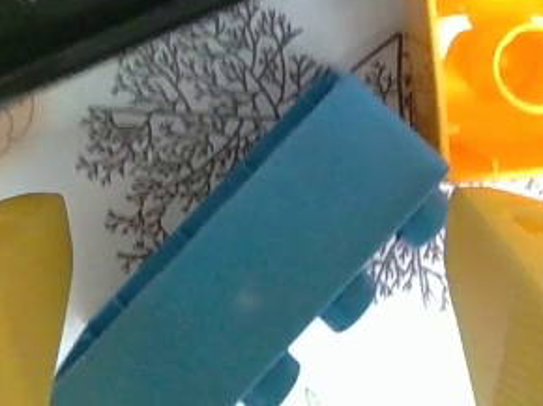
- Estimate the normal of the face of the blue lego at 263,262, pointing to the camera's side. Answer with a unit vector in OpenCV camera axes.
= x=-0.01, y=0.22, z=-0.97
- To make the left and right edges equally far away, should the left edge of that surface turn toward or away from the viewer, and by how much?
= Turn it toward the viewer by 1°
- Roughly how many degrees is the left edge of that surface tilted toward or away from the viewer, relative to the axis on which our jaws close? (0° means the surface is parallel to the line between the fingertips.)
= Away from the viewer by 2°
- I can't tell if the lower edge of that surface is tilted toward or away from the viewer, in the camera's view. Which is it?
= Away from the viewer
